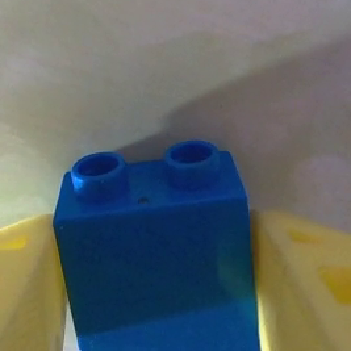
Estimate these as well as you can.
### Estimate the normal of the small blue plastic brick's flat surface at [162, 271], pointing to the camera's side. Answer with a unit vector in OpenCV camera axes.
x=0.09, y=0.47, z=-0.88

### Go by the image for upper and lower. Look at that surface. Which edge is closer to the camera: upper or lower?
Upper

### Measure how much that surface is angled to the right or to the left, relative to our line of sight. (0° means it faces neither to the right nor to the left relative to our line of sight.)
Right by 5°

